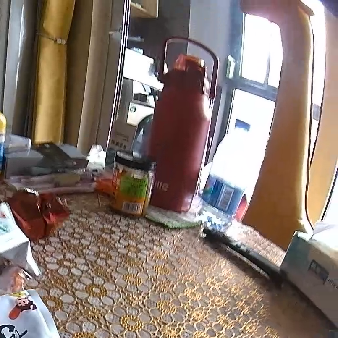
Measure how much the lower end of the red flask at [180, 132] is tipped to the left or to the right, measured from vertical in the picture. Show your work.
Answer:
Ends: lower [167, 210]; upper [186, 55]
Result: to the left by 7 degrees
